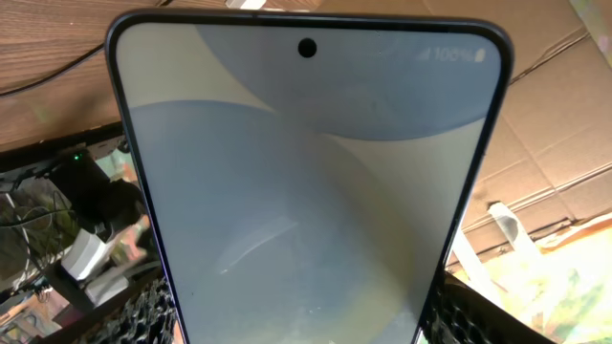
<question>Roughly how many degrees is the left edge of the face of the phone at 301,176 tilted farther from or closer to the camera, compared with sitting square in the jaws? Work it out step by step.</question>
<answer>Normal (right, down, forward): (-0.04, 0.47, -0.88)
Line between the fingertips: (1.00, 0.01, 0.00)
Result: 2 degrees farther.</answer>
